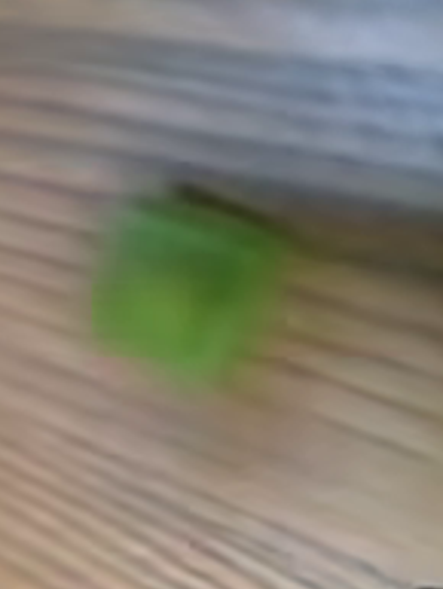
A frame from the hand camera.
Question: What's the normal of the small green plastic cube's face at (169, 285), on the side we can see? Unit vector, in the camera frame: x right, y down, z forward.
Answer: (-0.14, -0.16, -0.98)

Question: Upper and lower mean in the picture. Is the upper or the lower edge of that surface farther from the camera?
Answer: Upper

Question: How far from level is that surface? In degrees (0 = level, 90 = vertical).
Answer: 20 degrees

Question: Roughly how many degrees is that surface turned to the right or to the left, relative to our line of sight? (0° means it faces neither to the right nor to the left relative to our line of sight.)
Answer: 11 degrees left

